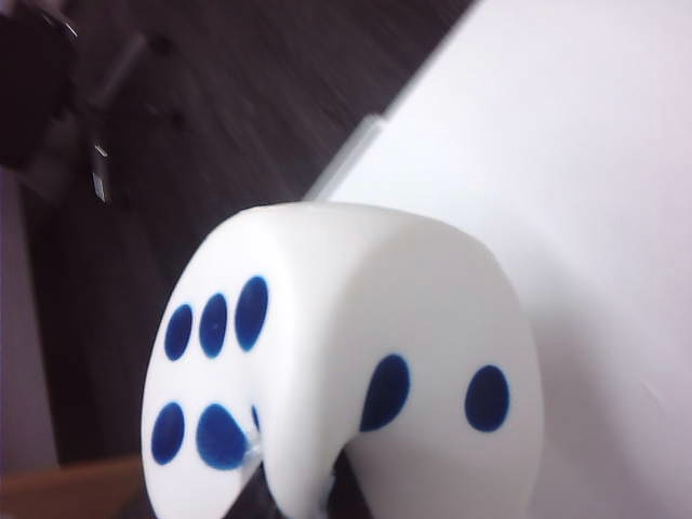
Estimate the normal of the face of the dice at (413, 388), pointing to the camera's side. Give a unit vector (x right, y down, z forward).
x=0.64, y=-0.13, z=-0.75
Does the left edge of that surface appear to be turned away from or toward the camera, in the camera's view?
toward the camera
